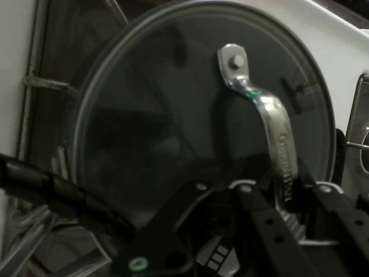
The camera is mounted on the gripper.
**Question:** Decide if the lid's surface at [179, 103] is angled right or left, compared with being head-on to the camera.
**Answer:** right

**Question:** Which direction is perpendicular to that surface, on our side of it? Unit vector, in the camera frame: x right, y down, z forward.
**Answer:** x=0.27, y=0.12, z=-0.96

